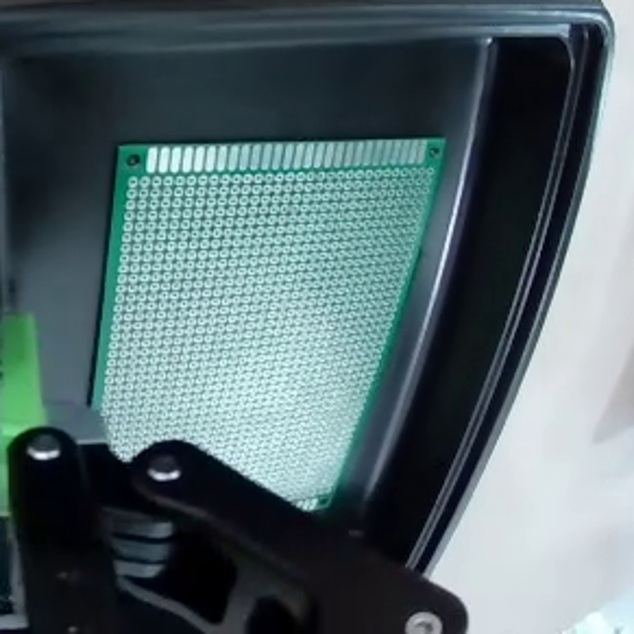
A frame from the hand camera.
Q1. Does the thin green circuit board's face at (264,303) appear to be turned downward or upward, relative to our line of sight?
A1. down

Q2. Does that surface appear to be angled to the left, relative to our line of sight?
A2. no

